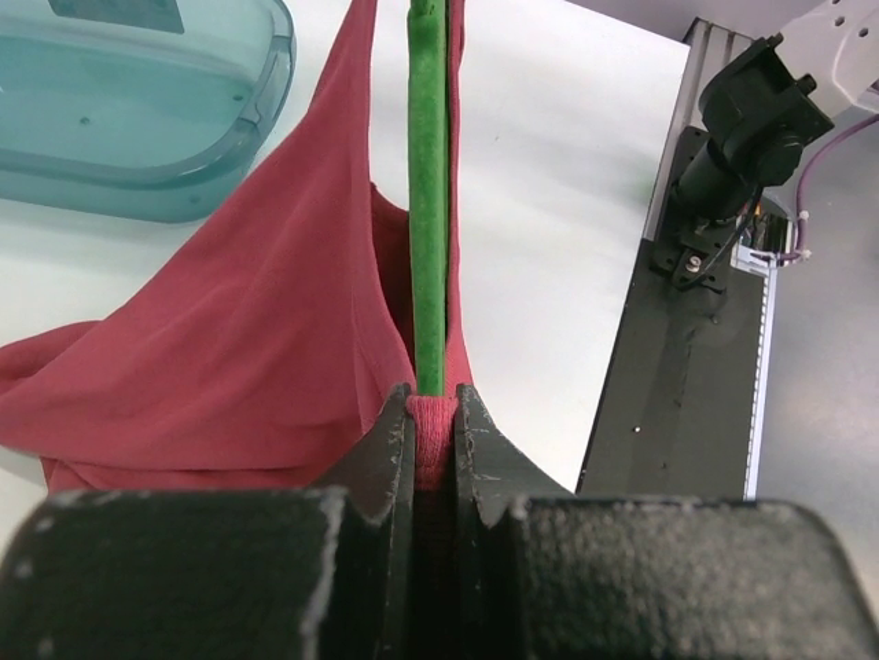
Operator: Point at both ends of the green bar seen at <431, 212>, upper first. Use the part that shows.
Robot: <429, 0> and <432, 395>
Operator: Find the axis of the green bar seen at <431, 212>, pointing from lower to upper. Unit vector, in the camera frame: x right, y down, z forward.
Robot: [-0.01, -0.99, -0.15]
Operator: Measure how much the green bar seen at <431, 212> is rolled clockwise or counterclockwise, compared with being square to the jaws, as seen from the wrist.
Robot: 0 degrees
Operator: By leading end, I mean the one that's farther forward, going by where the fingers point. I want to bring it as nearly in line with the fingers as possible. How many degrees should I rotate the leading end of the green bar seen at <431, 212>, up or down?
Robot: turn it down by 48 degrees
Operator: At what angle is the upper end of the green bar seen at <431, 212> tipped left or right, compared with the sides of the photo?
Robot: 0 degrees
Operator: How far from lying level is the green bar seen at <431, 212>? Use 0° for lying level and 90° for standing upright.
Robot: 36 degrees
